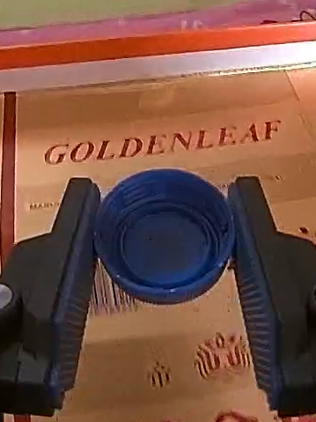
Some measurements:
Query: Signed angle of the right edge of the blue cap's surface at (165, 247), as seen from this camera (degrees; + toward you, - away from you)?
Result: -2
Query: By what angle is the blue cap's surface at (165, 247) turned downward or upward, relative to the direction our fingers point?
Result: 39° up.
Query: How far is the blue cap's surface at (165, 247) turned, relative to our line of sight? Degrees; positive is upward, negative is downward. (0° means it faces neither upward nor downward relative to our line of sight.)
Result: 4
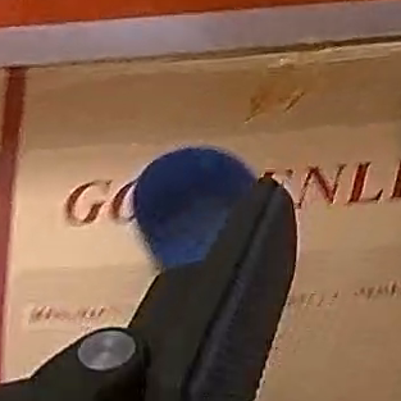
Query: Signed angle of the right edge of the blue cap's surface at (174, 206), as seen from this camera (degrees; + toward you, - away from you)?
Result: 6
